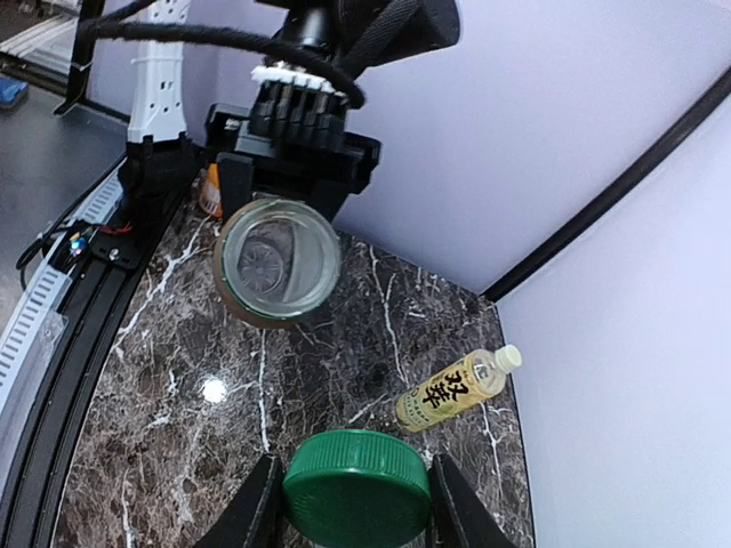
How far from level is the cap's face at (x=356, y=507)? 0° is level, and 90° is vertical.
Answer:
66°
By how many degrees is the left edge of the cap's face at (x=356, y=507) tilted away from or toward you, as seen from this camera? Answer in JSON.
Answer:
{"direction": "away", "degrees": 5}
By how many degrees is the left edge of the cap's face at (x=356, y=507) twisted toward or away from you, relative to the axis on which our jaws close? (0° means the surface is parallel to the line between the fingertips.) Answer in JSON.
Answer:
{"direction": "away", "degrees": 3}
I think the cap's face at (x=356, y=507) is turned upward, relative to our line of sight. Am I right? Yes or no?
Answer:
No
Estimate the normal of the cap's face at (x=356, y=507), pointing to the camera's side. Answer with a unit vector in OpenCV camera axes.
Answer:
x=-0.03, y=0.32, z=-0.95
